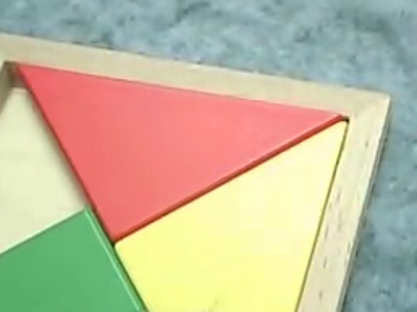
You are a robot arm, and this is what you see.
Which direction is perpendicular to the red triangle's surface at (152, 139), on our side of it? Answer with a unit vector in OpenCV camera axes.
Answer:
x=-0.20, y=-0.56, z=-0.80
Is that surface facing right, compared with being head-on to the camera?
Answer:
no
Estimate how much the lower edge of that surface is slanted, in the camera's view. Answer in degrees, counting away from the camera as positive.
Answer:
-37
